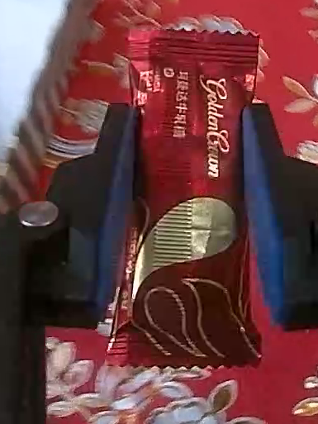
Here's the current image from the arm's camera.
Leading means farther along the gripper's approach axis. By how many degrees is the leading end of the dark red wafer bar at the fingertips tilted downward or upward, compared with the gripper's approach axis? up by 42°
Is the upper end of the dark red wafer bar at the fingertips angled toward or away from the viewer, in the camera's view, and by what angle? away by 11°
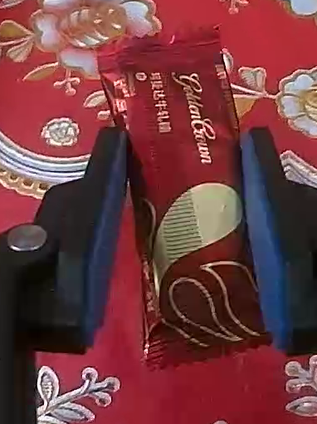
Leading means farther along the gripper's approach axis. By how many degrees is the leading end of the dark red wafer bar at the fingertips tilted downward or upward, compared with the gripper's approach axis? up by 37°
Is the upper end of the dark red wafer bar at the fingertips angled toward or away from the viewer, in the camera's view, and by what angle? away by 18°
